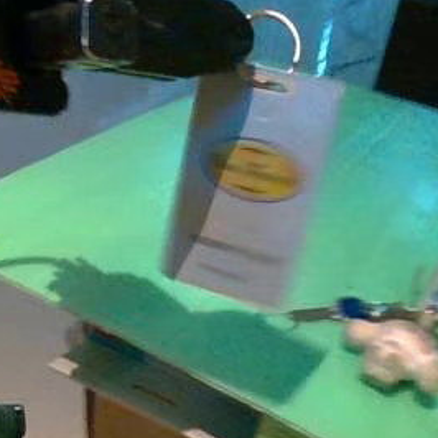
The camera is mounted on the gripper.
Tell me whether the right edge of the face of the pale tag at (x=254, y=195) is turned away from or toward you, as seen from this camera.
toward me
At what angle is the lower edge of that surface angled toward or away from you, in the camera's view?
7 degrees away from me
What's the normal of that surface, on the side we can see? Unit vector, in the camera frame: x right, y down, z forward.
x=-0.23, y=0.15, z=-0.96
